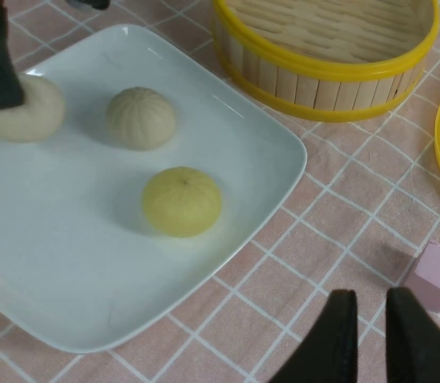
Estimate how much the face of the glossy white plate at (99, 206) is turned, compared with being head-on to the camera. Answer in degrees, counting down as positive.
-32
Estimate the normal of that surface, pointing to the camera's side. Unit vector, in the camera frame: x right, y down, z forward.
x=-0.02, y=-0.54, z=-0.84
